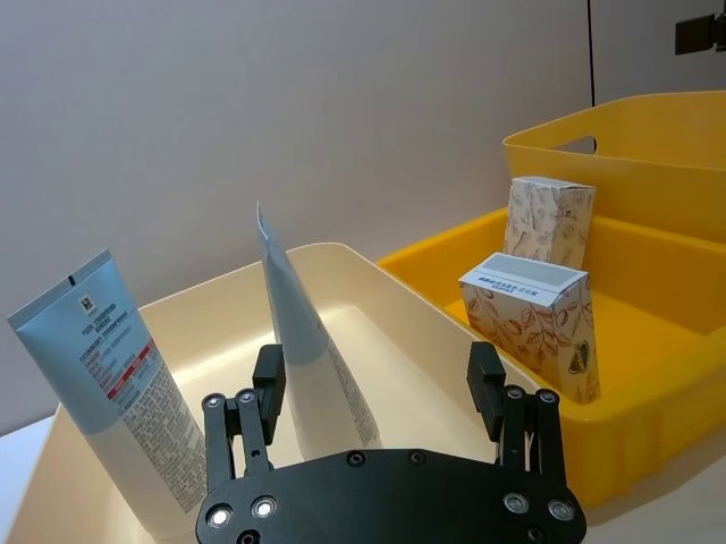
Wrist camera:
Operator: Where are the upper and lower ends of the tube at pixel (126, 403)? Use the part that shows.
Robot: (55, 268) and (198, 538)
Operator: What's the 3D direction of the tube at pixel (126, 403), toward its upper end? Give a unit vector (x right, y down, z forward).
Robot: x=-0.29, y=-0.92, z=-0.28
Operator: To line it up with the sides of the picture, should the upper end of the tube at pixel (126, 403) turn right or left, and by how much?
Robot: Turn it right by 28°
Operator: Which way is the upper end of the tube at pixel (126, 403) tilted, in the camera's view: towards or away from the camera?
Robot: Towards the camera
